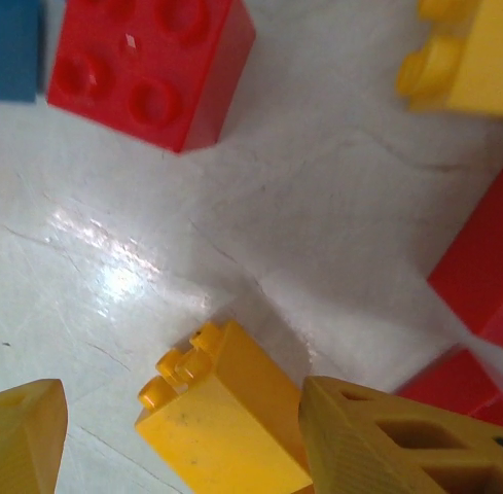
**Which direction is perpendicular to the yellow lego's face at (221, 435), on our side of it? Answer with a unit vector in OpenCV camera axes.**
x=-0.12, y=0.31, z=-0.94

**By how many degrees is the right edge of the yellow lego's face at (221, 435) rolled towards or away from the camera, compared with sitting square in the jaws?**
Towards by 17 degrees.

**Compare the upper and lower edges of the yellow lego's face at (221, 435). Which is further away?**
Lower.

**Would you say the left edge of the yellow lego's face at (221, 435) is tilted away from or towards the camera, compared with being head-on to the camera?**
Away.

